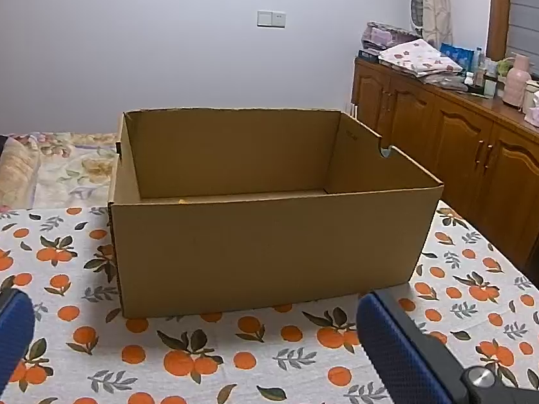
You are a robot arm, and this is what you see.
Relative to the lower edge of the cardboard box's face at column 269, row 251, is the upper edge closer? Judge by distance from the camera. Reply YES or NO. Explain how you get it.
Normal (right, down, forward): (0.29, 0.54, -0.79)
Result: YES
